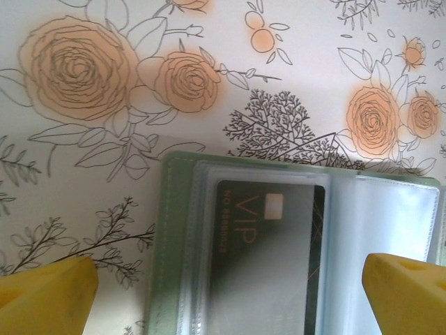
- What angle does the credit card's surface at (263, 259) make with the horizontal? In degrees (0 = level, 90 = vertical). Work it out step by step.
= Normal (right, down, forward): (0.14, -0.02, -0.99)
Up: (0.33, -0.02, -0.94)
Result: 11 deg
